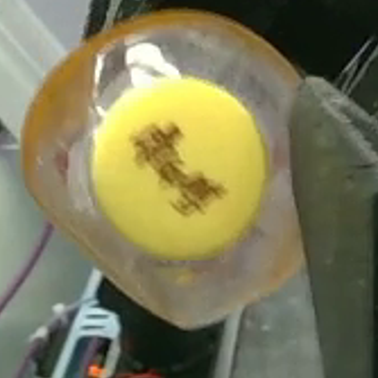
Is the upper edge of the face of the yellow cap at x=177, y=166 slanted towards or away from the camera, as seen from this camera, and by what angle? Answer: Towards by 7°
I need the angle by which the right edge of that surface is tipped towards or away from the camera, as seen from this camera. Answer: Towards by 6°
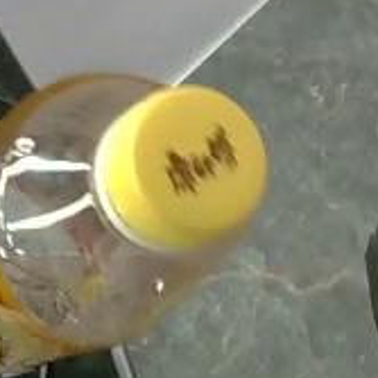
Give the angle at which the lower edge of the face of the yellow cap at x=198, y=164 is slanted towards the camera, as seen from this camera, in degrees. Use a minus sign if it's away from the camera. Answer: 7
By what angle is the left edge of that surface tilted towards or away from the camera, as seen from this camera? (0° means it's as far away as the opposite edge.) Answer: Towards by 28°
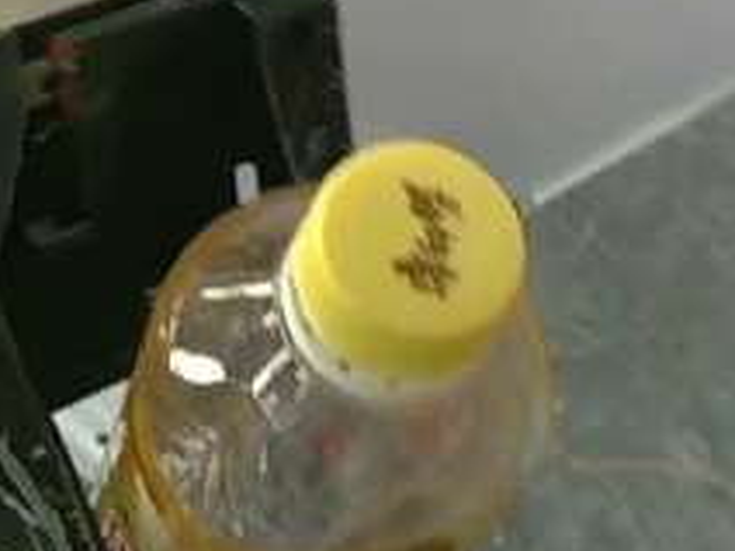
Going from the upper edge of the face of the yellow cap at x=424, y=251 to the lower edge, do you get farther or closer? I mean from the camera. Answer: Closer
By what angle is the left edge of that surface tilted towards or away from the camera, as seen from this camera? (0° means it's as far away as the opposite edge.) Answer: Towards by 12°
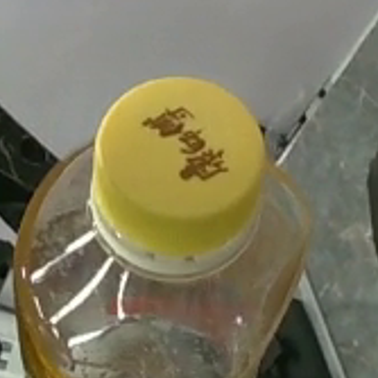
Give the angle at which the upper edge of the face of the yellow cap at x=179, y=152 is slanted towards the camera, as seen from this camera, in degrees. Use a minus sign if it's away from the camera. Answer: -25
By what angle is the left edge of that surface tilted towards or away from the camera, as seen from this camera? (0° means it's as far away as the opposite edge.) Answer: Towards by 1°
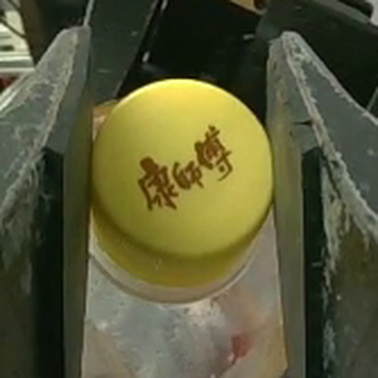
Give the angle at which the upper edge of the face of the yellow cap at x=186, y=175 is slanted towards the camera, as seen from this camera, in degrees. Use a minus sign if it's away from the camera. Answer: -9
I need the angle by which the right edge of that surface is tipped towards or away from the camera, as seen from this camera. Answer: Away by 7°
